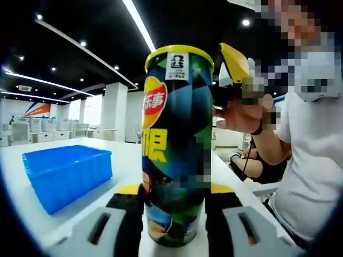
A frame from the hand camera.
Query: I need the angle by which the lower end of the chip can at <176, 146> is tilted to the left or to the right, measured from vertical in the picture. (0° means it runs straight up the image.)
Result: 3° left
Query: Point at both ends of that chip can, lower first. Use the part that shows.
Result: <169, 246> and <181, 44>
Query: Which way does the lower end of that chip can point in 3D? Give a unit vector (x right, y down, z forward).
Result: x=-0.05, y=1.00, z=0.01
